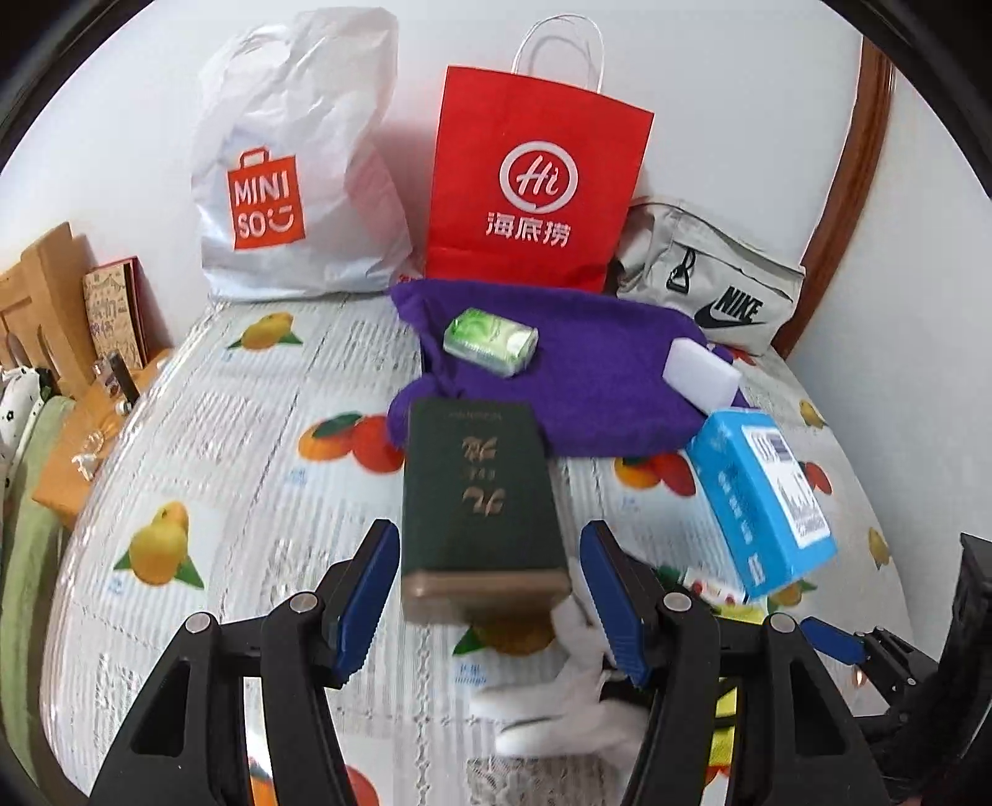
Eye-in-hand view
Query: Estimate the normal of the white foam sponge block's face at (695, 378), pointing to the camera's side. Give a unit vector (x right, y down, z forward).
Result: [-0.85, 0.15, -0.51]
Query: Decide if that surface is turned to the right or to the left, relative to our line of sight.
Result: left
